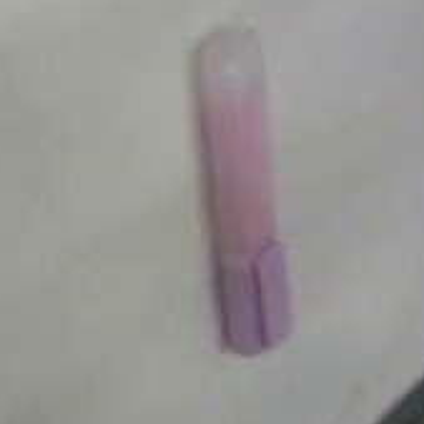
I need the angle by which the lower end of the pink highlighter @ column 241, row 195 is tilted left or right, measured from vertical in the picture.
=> right by 7 deg
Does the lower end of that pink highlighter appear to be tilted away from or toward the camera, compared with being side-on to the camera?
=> away
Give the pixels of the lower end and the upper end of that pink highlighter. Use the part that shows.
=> column 259, row 354 and column 221, row 27
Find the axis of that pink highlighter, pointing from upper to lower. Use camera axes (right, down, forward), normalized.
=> [0.14, 0.90, 0.42]
